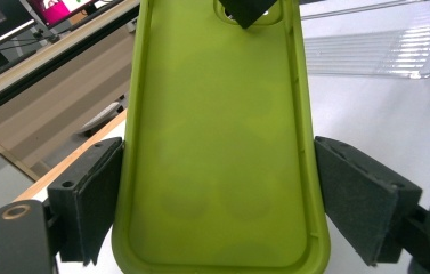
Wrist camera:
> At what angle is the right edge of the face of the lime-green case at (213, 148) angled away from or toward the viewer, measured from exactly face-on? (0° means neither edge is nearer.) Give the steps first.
Normal (right, down, forward): x=0.07, y=-0.29, z=-0.95
Result: Away from the viewer by 4°.
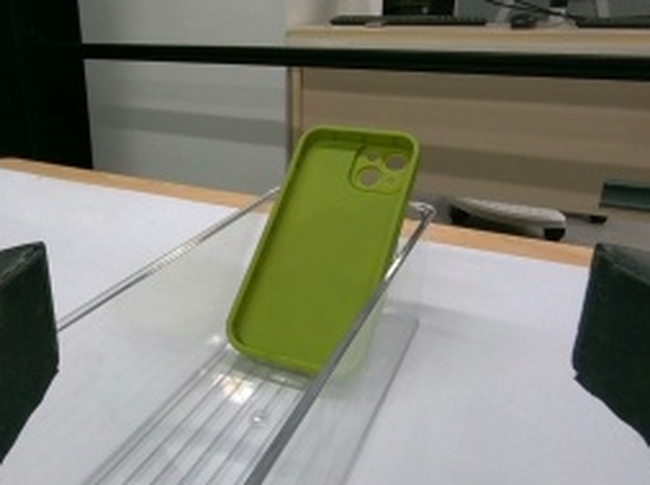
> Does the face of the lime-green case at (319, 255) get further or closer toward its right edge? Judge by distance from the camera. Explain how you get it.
Normal (right, down, forward): x=-0.17, y=-0.49, z=-0.86
Result: Closer.
